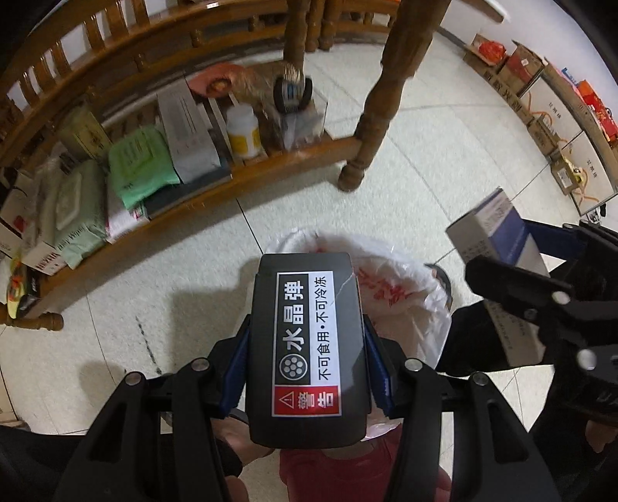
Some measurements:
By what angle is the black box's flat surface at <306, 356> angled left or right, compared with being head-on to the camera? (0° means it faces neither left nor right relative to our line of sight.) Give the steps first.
Normal (right, down, forward): (0.01, -0.62, -0.79)
Result: 0 degrees.
